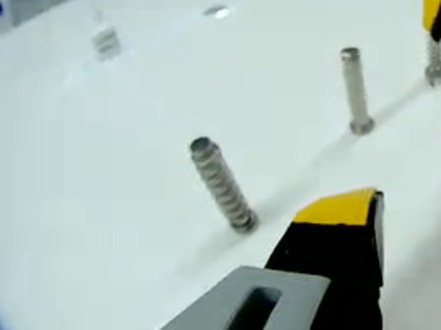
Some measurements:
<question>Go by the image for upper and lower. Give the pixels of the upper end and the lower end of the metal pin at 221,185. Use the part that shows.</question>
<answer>197,138 and 249,230</answer>
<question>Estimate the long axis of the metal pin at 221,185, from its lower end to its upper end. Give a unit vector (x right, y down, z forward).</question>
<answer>(-0.35, -0.70, -0.62)</answer>
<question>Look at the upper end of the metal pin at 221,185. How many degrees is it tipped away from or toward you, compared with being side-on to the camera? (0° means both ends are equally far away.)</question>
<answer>toward by 42 degrees</answer>
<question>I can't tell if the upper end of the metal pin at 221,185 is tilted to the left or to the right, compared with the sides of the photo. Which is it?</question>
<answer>left</answer>
